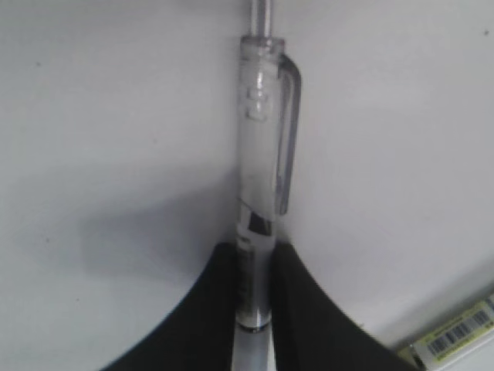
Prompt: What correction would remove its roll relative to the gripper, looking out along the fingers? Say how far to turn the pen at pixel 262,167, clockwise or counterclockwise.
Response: turn it CCW by 3°

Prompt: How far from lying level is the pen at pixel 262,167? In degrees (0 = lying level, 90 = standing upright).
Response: 4°

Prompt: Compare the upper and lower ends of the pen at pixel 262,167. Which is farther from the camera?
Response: lower

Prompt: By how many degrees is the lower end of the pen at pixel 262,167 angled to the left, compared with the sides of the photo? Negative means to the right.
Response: 4

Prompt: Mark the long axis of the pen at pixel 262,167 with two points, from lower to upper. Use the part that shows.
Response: 250,331 and 274,0

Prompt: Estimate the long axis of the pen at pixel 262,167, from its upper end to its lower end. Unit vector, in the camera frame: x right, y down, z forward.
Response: [-0.06, 0.94, 0.34]

